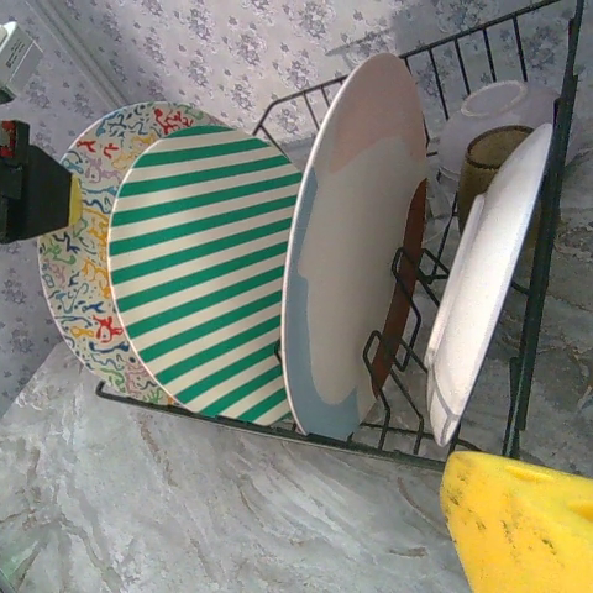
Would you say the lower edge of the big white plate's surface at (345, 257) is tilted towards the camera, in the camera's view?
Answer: no
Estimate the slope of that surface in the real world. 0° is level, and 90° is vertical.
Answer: 76°
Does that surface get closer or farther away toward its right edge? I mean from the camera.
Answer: farther away
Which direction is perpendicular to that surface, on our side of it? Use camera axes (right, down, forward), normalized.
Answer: x=0.89, y=0.17, z=-0.42
